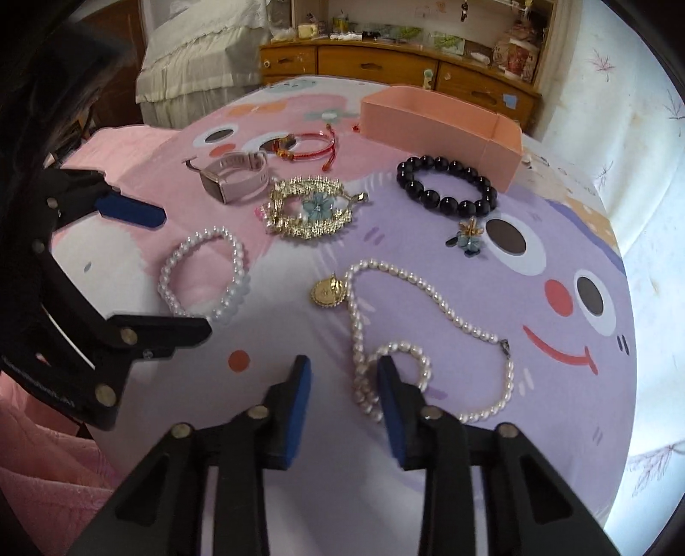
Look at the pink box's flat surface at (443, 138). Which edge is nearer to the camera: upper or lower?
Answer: The upper edge.
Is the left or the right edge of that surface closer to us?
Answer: The right edge.
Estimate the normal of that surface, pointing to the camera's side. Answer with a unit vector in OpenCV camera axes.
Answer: x=-0.54, y=0.70, z=-0.47
